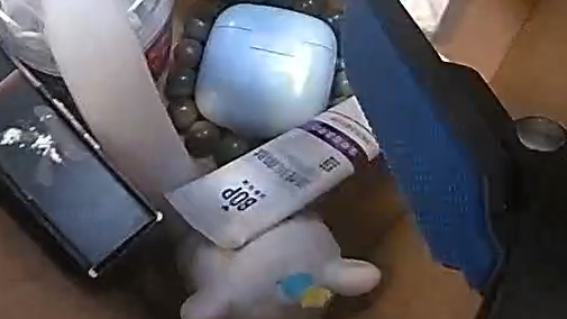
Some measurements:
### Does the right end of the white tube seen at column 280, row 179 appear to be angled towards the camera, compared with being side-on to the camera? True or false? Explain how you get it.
Ends: right column 370, row 120; left column 186, row 233
Axis, left to right (right, down, forward): [0.79, -0.48, 0.38]
Result: false

